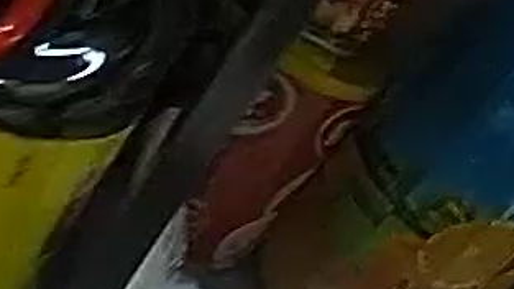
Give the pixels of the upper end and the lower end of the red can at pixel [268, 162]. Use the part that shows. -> [336, 58] and [200, 267]
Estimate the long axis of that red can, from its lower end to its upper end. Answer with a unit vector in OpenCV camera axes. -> [0.48, -0.77, -0.43]
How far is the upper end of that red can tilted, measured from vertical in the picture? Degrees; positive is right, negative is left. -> 33
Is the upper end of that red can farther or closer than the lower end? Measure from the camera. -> closer
